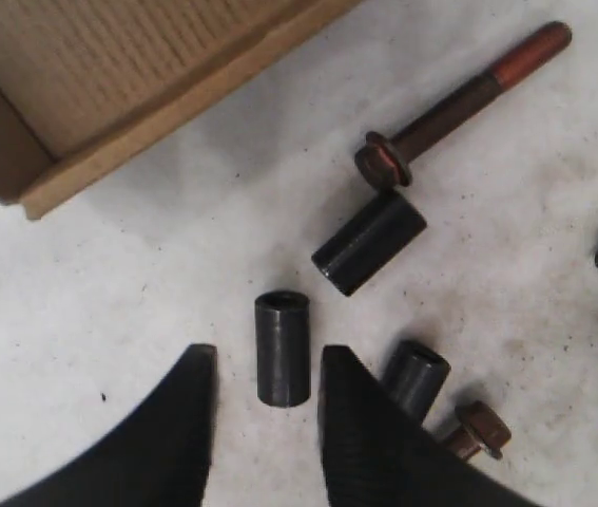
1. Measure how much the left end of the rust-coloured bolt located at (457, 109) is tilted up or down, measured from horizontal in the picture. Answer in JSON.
{"direction": "down", "degrees": 36}
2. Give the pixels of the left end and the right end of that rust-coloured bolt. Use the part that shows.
(364, 178) and (568, 28)
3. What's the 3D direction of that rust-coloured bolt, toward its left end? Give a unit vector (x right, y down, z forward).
x=-0.80, y=0.59, z=-0.04
